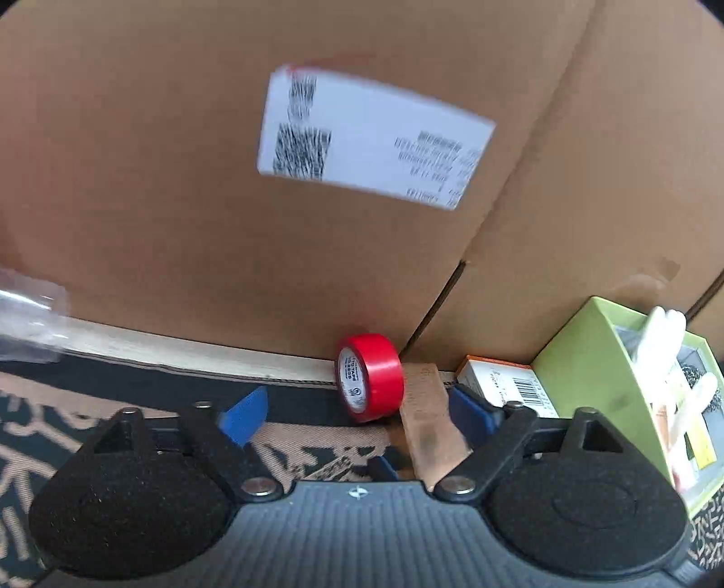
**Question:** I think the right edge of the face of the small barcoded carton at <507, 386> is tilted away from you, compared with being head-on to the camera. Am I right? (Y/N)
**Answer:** Y

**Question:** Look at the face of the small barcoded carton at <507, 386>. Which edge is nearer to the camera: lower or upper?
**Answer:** the lower edge

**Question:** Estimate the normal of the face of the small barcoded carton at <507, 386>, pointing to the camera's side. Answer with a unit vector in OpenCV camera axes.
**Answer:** x=0.36, y=-0.78, z=-0.51

